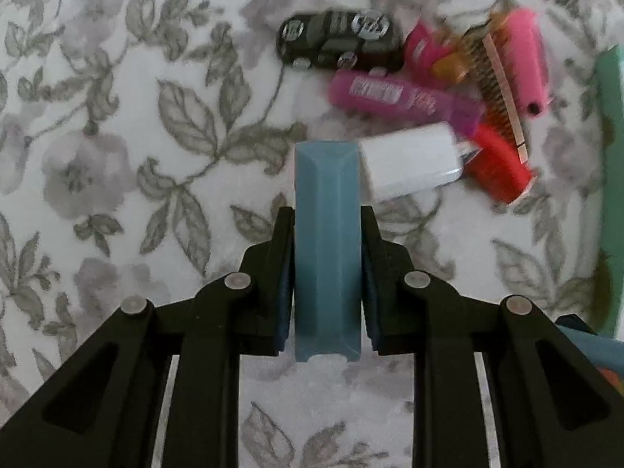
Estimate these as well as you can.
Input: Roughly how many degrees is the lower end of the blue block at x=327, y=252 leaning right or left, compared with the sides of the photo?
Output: 0°
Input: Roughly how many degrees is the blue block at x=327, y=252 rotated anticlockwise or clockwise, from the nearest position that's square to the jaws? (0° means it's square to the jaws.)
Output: 0°
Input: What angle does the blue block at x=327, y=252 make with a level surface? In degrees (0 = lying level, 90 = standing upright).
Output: 3°
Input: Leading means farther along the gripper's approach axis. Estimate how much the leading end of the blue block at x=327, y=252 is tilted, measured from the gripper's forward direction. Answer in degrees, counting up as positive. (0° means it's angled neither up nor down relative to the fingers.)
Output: 57
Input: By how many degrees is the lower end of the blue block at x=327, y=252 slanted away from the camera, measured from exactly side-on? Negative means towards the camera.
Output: 4
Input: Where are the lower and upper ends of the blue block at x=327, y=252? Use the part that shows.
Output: x=328, y=361 and x=327, y=141
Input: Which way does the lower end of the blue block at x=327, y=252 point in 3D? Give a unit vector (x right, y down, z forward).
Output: (0.00, 1.00, 0.00)
